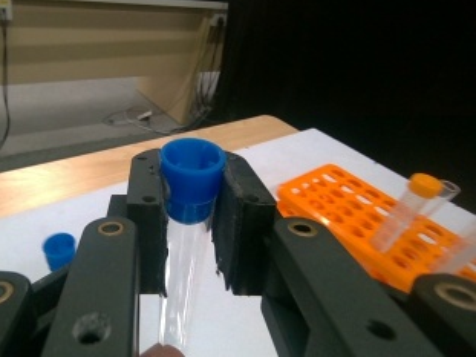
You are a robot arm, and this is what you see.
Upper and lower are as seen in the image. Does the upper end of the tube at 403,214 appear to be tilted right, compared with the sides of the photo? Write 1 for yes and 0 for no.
1
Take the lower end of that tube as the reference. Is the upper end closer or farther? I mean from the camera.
Closer
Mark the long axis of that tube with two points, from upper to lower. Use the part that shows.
432,177 and 375,249
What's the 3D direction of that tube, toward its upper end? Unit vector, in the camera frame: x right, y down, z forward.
[0.24, -0.77, -0.59]
